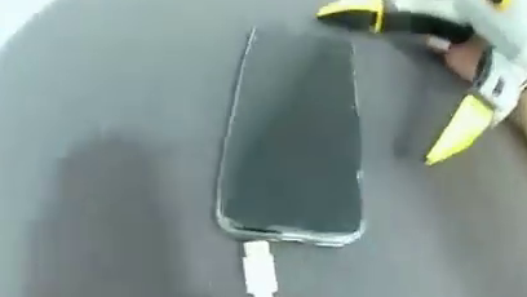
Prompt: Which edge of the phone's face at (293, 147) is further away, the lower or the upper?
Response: Upper.

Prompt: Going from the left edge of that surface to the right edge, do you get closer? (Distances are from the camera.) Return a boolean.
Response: False

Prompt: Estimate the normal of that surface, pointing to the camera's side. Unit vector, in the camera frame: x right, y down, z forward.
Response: (0.11, -0.52, -0.85)

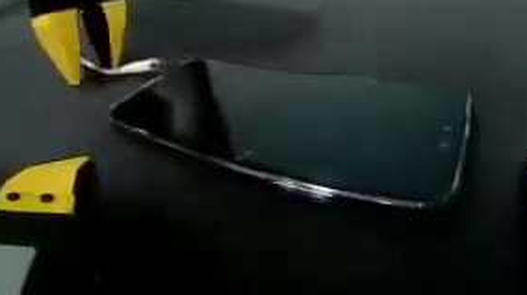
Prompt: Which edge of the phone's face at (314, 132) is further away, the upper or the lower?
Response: Upper.

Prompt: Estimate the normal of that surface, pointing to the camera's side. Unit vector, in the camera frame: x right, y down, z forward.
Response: (-0.13, -0.79, -0.60)

